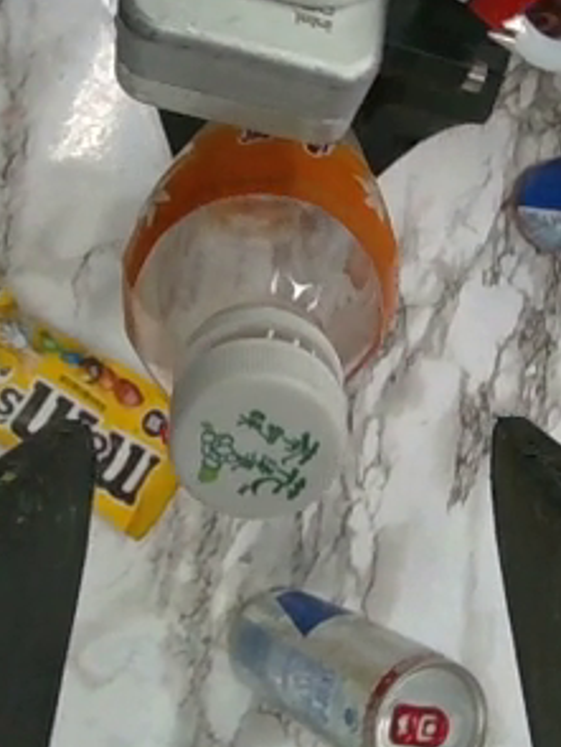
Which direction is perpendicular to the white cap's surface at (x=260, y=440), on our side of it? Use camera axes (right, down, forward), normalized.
[0.02, 0.53, -0.85]
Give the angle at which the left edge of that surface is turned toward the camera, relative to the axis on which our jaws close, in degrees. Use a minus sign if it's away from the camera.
3
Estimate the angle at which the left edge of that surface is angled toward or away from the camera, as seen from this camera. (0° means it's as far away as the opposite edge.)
0°
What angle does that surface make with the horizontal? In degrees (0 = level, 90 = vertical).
38°
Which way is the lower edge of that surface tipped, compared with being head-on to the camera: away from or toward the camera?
away from the camera
